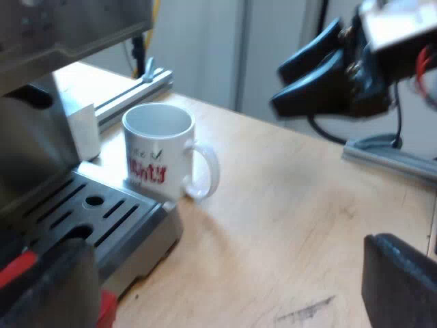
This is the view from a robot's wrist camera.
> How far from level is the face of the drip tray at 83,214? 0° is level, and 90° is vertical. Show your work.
Normal (right, down, forward): x=0.07, y=-0.81, z=-0.58
Up: x=0.07, y=-0.81, z=-0.58
Result: 1 degree
